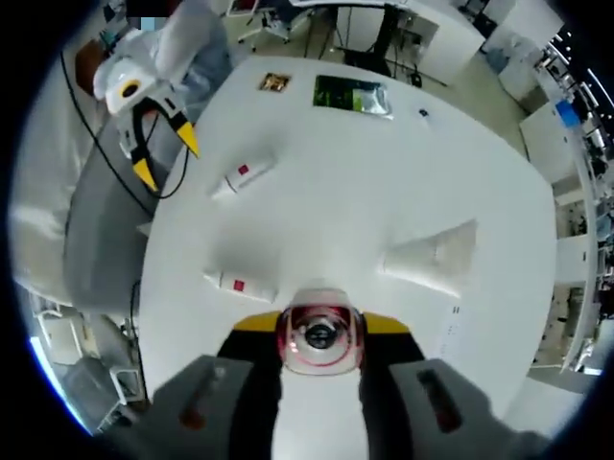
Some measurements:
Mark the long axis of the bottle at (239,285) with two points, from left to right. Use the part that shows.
(203,273) and (275,295)
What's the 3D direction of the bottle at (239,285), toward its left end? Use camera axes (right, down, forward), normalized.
[-0.98, -0.22, 0.04]
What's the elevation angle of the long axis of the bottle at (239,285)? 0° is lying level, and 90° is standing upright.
0 degrees.
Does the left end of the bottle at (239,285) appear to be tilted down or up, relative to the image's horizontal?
Up.
